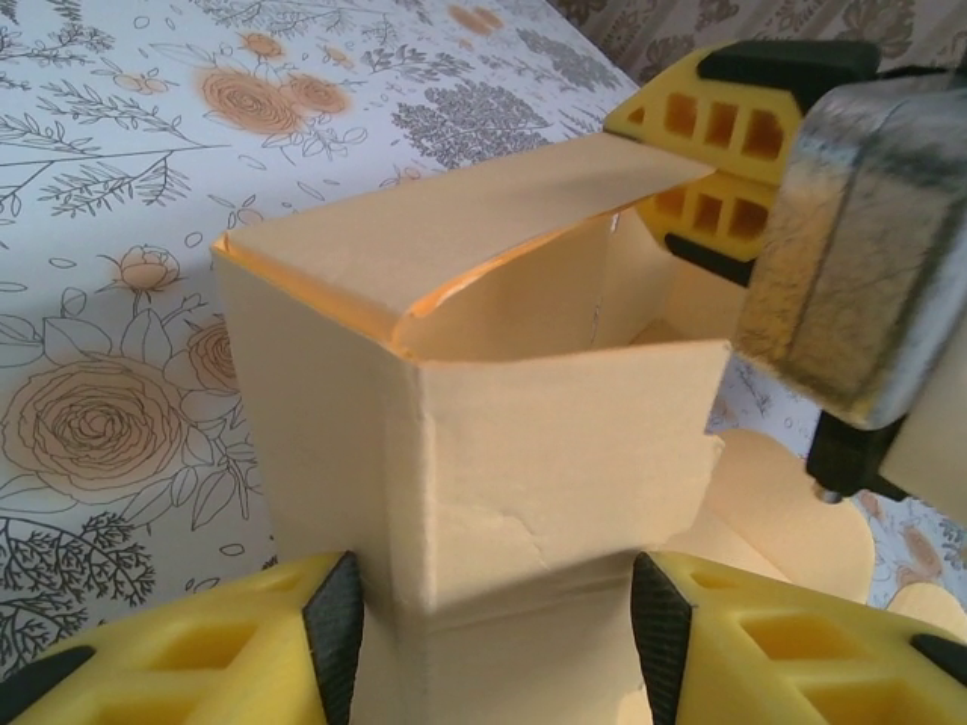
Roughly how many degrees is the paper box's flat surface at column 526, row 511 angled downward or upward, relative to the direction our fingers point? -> Down by 1 degree.
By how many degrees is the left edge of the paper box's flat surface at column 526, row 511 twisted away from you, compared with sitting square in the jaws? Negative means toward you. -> -20
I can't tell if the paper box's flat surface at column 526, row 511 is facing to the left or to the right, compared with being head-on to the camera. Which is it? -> Right.
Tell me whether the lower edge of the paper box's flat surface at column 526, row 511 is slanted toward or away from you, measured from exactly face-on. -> Away.
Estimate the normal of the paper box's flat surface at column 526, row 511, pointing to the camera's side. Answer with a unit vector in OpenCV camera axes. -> [0.33, 0.42, -0.85]
